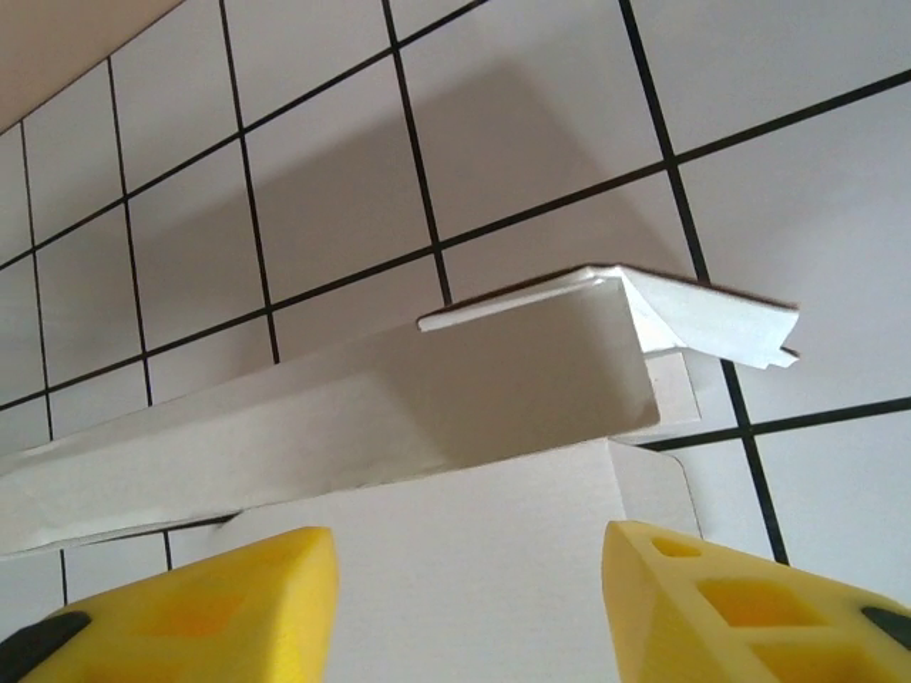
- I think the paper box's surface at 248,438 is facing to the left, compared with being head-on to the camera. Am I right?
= Yes
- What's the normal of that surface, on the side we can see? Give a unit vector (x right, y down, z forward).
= x=-0.45, y=-0.06, z=-0.89
